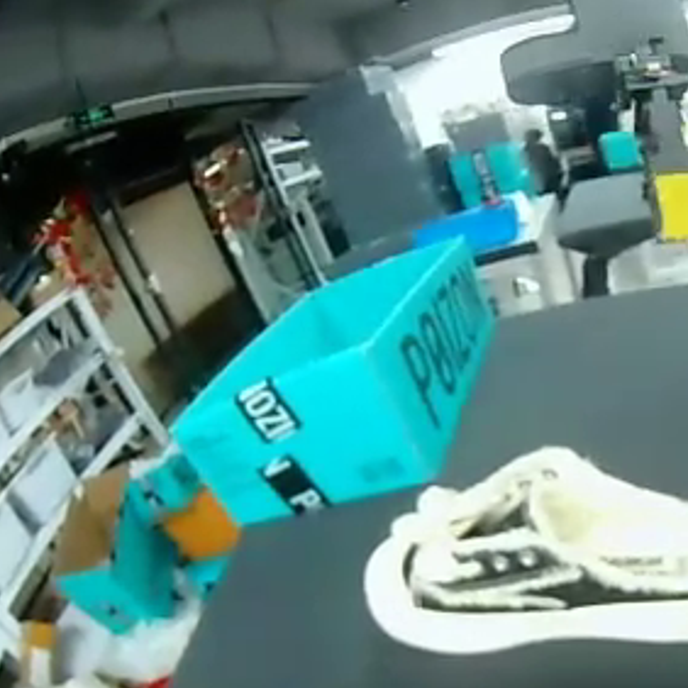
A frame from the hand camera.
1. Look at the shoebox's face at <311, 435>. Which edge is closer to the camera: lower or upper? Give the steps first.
Normal (right, down, forward): x=-0.35, y=0.42, z=-0.84
Result: Upper
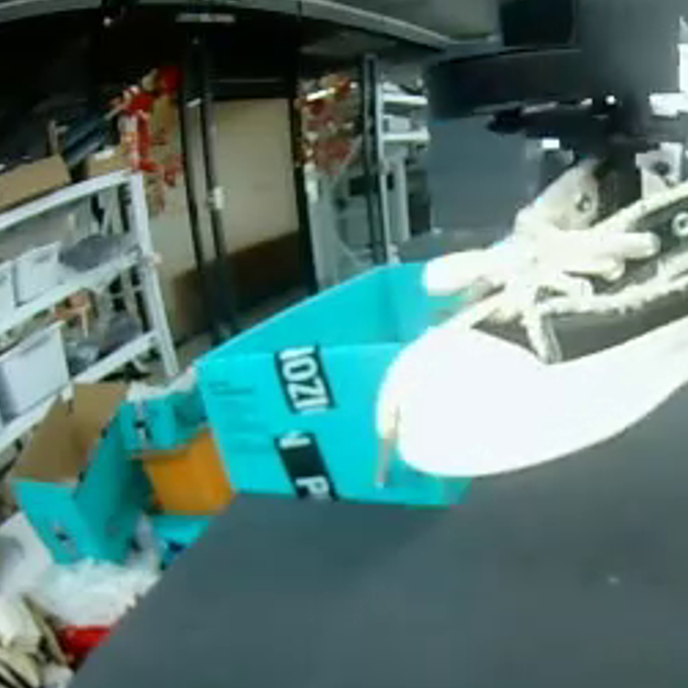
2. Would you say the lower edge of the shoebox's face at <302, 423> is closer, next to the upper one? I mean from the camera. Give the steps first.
Normal (right, down, forward): x=-0.53, y=0.31, z=-0.79
Result: No
